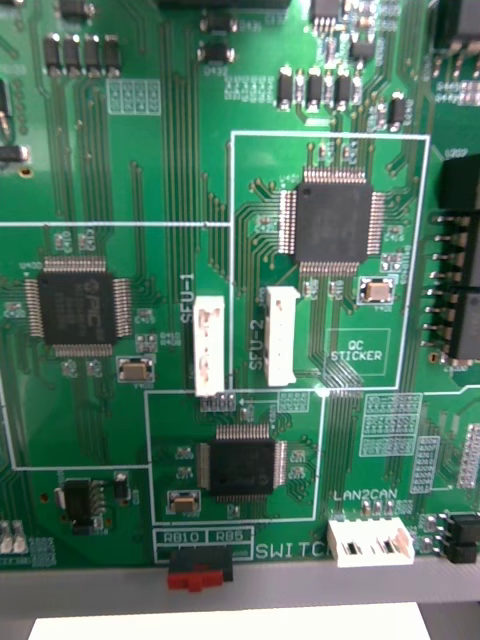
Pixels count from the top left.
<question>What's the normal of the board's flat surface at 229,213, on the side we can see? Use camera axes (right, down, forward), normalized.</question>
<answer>[0.06, 0.27, -0.96]</answer>
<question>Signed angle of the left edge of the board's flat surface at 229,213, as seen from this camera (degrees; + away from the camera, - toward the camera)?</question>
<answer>-2</answer>
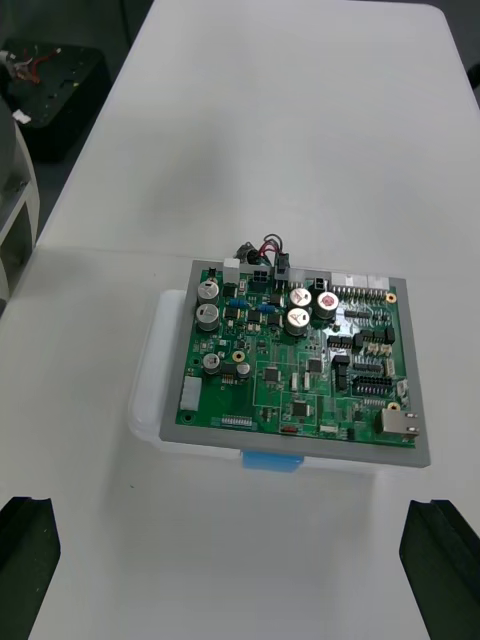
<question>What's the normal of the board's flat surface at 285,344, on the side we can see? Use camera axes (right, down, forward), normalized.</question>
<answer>[0.02, -0.49, -0.87]</answer>
